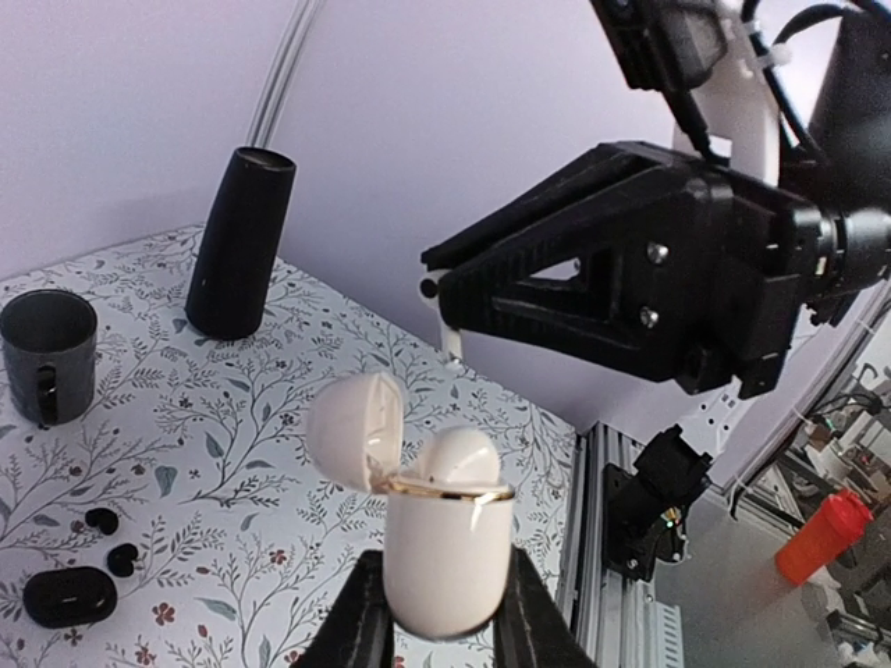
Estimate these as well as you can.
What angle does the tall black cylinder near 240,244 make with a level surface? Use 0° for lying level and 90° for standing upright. 87 degrees
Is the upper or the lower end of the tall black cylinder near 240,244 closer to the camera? Upper
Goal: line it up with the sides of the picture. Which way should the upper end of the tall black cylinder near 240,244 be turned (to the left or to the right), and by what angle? Turn it left by 13 degrees
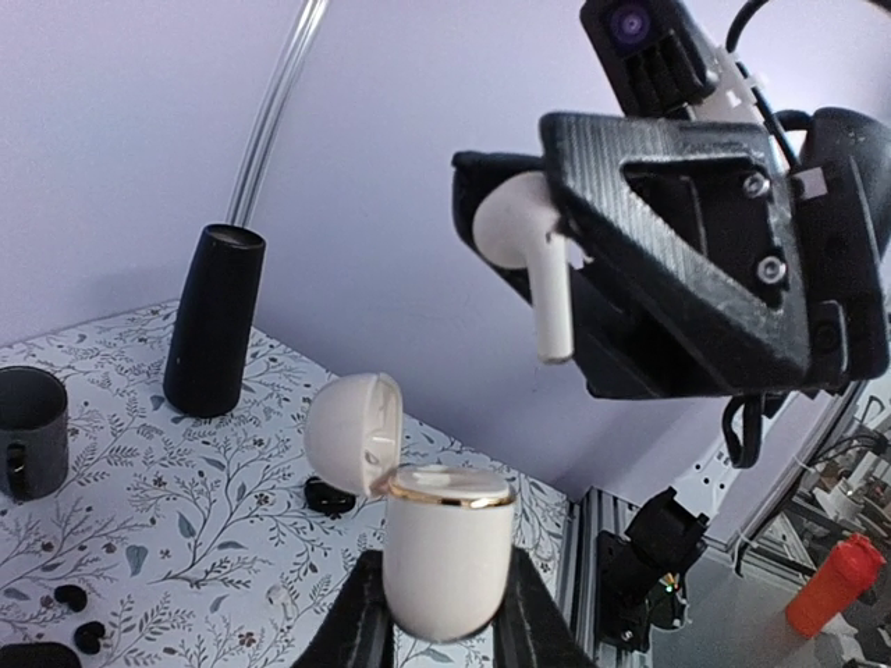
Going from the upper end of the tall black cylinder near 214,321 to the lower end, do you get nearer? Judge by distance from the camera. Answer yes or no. No
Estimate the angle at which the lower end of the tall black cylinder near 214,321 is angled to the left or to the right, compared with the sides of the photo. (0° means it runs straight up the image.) Left by 13 degrees
